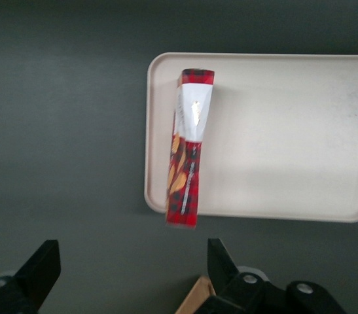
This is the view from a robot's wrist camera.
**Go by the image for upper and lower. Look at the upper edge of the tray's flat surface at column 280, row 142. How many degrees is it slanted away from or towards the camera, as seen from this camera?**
Towards by 6°.

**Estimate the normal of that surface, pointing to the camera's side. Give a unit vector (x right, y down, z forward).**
x=0.03, y=0.15, z=-0.99

